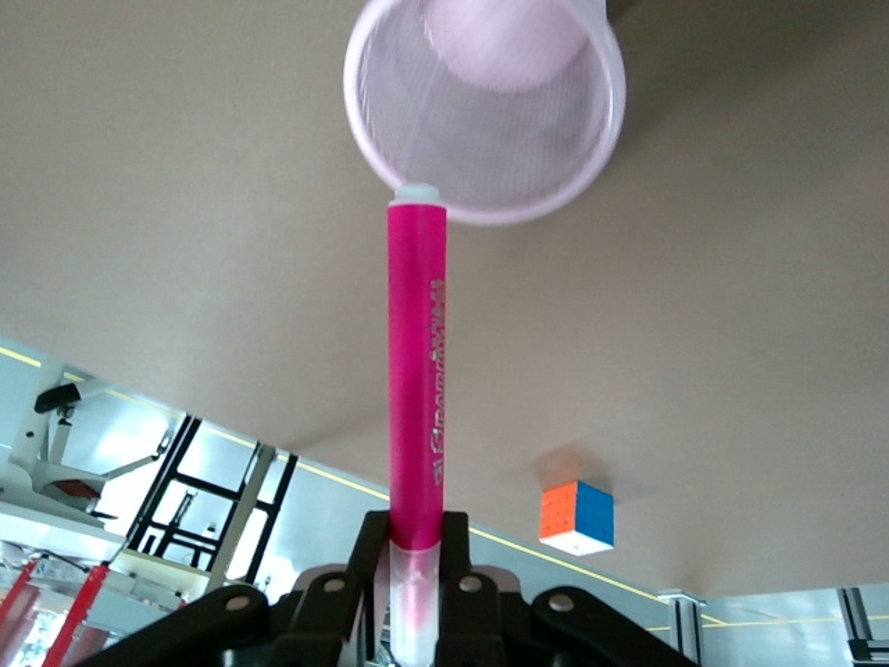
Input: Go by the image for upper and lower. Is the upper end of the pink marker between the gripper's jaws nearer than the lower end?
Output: Yes
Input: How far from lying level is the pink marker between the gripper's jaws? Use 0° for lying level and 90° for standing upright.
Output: 46°
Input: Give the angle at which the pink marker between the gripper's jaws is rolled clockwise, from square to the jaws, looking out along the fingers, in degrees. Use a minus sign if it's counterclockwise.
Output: 2
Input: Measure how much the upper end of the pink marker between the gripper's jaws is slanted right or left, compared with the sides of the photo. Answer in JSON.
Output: {"direction": "none", "degrees": 0}
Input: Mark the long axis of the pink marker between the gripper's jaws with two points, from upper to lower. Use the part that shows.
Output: (417, 185) and (416, 666)
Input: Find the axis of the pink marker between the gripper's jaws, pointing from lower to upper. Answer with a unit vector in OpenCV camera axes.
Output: (0.01, -0.99, -0.13)
